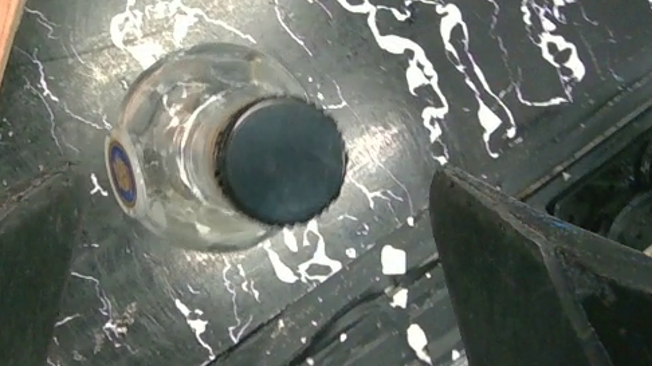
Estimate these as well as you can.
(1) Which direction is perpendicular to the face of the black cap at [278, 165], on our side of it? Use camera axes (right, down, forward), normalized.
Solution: [0.34, 0.06, -0.94]
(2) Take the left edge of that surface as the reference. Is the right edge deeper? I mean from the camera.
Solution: yes
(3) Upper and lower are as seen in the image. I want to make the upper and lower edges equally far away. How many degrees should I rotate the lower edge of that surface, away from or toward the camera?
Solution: turn it toward the camera by 2 deg
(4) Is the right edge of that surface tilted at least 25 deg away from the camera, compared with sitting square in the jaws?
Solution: no
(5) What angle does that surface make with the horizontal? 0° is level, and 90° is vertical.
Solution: 3 deg
